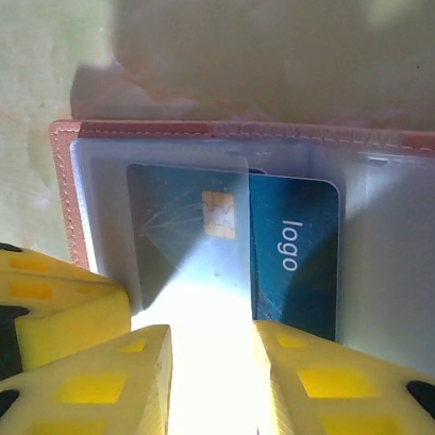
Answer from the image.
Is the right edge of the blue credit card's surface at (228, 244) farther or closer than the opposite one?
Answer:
Closer
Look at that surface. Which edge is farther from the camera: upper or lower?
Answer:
Lower
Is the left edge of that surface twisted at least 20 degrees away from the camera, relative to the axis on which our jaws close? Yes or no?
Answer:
Yes
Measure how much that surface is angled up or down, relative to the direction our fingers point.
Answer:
Up by 8 degrees
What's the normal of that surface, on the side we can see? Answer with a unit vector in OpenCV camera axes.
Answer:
[-0.50, 0.33, -0.80]
